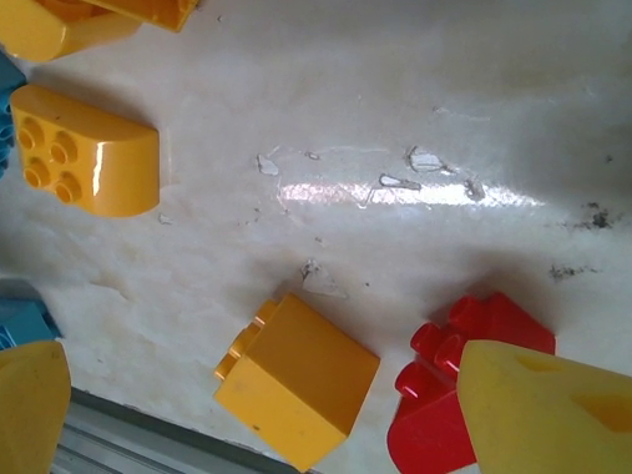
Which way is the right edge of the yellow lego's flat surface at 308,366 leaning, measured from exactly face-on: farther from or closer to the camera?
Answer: farther
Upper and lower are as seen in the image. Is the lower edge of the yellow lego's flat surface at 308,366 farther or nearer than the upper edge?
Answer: nearer
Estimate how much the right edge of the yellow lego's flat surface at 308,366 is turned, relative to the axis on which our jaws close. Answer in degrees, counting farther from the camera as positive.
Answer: 20
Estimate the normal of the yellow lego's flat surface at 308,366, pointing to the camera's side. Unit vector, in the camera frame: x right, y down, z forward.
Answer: (0.41, -0.61, -0.68)
